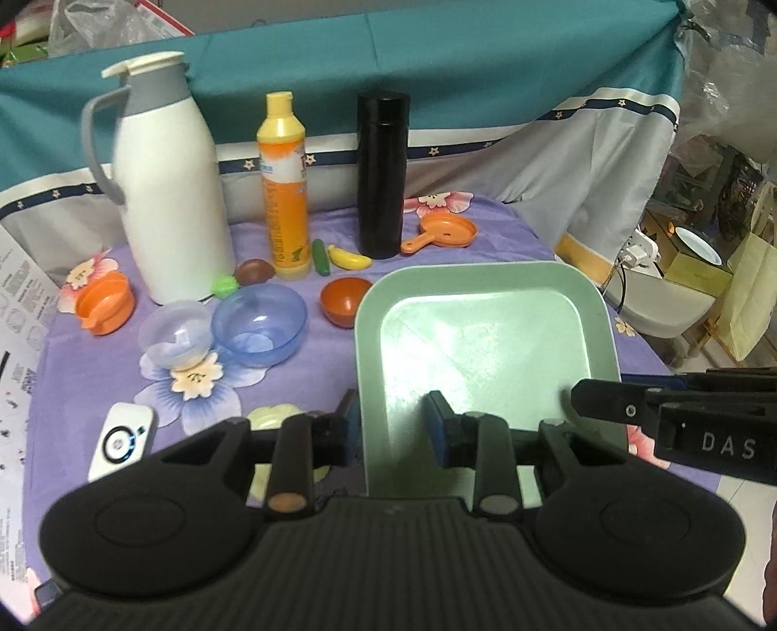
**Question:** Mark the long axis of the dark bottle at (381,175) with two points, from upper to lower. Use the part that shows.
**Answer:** (381,92) and (380,259)

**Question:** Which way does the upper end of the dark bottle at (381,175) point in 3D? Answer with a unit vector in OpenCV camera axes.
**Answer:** [0.01, -0.74, -0.67]

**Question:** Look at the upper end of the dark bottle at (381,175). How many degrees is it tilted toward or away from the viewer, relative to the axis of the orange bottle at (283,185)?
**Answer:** Toward by 2°.

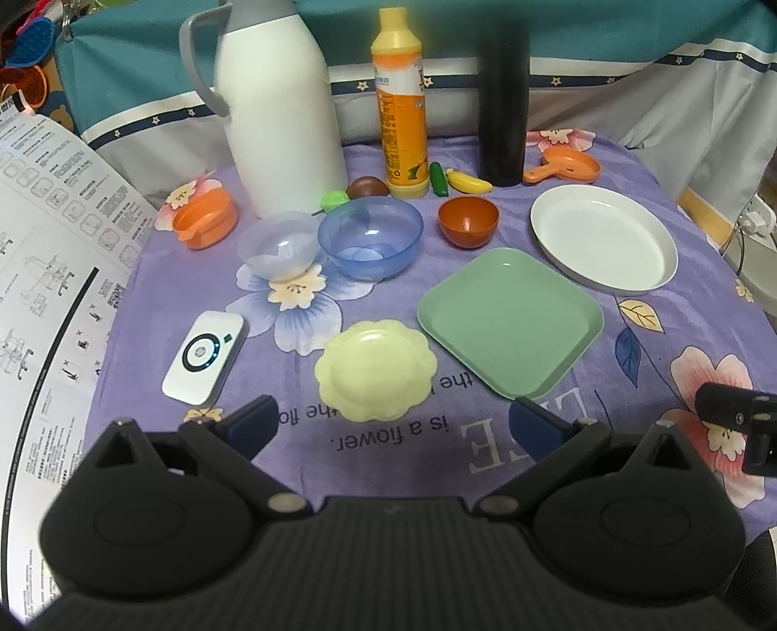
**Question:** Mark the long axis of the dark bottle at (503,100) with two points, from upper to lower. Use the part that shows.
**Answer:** (501,15) and (501,187)

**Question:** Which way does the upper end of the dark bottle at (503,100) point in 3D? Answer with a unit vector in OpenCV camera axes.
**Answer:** [-0.13, -0.65, -0.75]

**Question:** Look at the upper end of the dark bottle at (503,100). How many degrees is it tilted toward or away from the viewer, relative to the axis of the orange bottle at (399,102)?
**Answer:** Toward by 1°.

